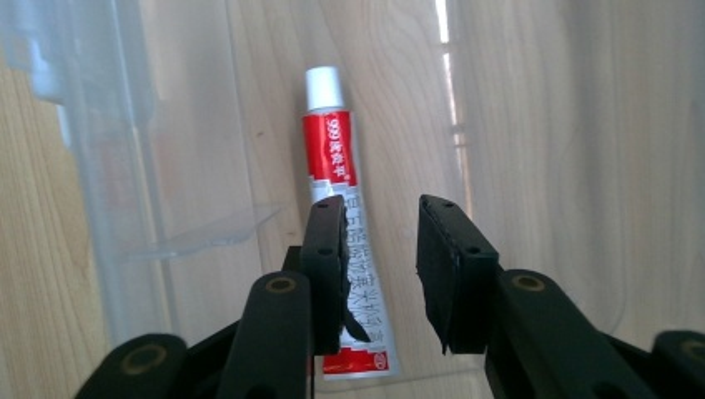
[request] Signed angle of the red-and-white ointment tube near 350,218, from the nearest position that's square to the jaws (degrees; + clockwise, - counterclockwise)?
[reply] -14
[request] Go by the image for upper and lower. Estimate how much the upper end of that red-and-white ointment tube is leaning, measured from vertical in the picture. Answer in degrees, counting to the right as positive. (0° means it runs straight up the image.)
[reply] -14
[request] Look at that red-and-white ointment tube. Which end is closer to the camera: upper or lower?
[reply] the upper end
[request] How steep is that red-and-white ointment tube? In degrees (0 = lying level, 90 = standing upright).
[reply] 7 deg
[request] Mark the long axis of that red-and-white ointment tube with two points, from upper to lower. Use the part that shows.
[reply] 312,68 and 390,375
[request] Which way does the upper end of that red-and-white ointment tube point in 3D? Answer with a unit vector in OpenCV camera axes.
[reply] [-0.24, -0.95, -0.22]
